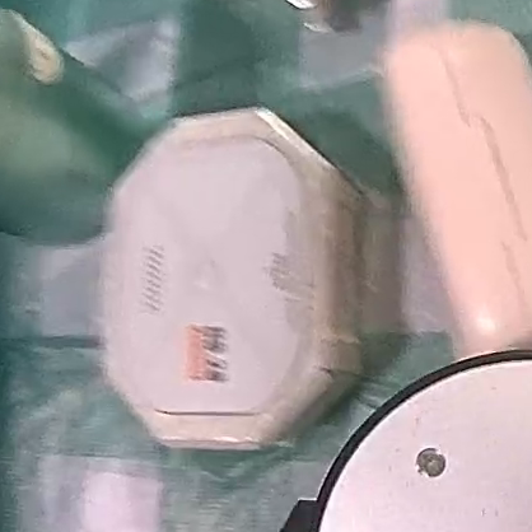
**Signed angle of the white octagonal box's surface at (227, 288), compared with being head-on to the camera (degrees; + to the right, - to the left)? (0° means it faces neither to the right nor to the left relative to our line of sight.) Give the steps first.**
Normal (right, down, forward): x=-0.37, y=-0.16, z=-0.91
Result: -25

